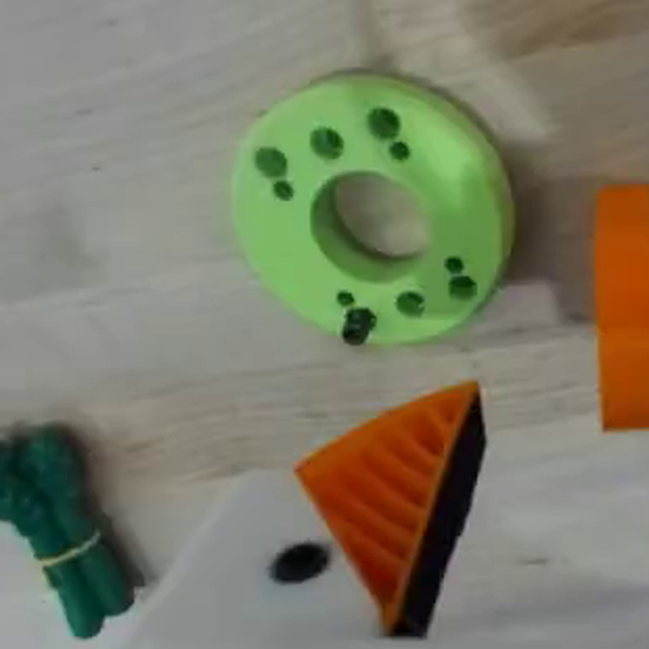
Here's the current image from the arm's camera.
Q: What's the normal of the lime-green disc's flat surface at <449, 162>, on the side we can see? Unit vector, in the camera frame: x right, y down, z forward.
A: x=-0.30, y=0.46, z=-0.84
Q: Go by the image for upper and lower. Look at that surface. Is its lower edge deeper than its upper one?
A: yes
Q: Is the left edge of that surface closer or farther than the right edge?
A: farther
